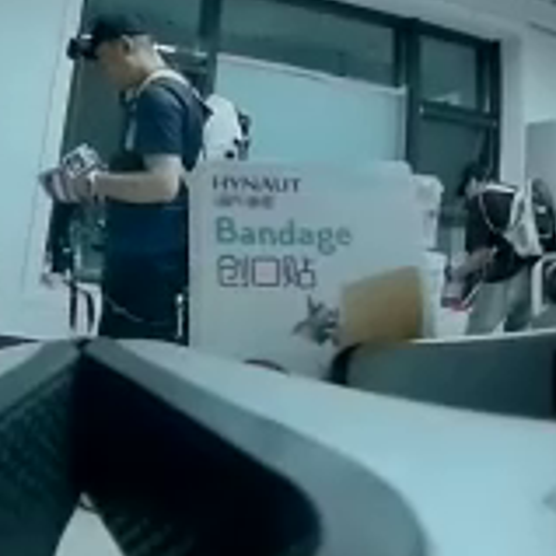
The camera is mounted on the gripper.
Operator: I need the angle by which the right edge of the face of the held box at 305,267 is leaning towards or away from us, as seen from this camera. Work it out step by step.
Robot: Normal (right, down, forward): (0.21, -0.08, -0.97)
Result: 15 deg away from us
